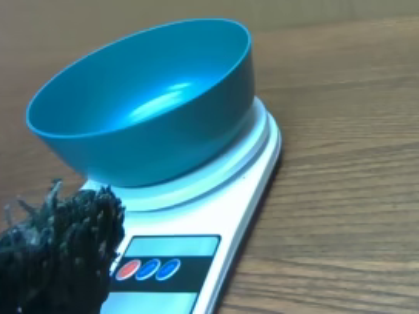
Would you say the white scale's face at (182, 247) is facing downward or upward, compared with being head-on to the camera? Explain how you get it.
Normal (right, down, forward): (-0.34, -0.71, -0.62)
Result: upward
